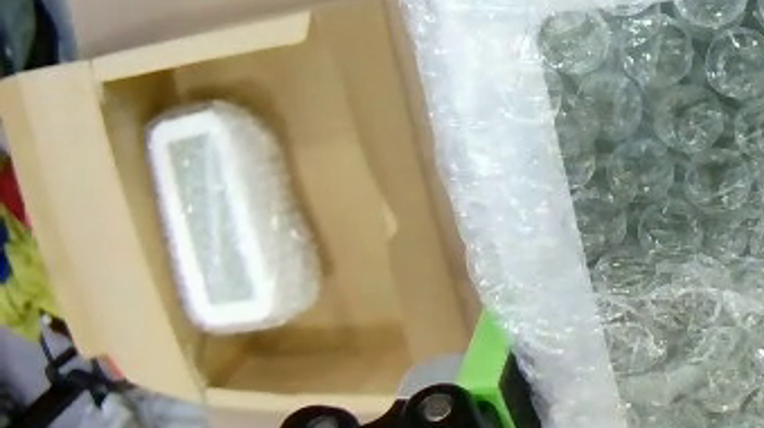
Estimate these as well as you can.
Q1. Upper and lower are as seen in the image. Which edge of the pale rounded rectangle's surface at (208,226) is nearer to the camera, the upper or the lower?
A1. Upper.

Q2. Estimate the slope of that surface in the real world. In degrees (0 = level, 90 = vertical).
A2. 14°.

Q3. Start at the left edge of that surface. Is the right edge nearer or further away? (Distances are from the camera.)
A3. Nearer.

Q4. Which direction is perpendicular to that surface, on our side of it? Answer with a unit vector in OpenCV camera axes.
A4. x=-0.27, y=0.19, z=-0.94

